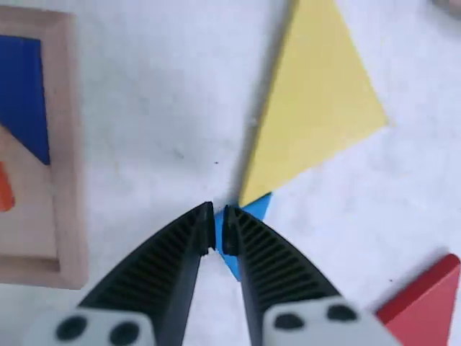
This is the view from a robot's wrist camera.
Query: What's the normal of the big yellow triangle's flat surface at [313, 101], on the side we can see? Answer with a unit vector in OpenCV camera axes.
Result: x=-0.05, y=0.33, z=-0.94
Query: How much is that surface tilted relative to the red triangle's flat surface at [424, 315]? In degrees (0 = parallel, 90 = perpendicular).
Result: 1°.
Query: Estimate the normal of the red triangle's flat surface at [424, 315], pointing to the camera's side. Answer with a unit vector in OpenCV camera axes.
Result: x=-0.05, y=0.35, z=-0.94
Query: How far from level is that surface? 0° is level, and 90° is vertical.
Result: 1°.
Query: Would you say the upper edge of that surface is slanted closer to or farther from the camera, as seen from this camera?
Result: Closer.
